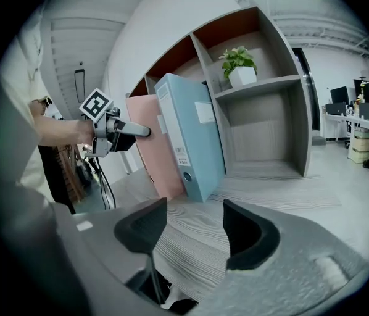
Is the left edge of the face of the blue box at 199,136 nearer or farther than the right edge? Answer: Nearer
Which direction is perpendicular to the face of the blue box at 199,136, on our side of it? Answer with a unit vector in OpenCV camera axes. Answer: [0.64, 0.02, -0.77]
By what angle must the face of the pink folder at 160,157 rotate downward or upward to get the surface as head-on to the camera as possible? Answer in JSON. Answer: {"turn": "up", "degrees": 6}
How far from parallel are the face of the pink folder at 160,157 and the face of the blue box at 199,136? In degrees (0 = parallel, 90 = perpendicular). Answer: 14 deg
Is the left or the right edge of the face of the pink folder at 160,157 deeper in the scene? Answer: Right
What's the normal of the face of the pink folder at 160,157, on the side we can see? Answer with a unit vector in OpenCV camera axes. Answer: [0.45, 0.11, -0.89]
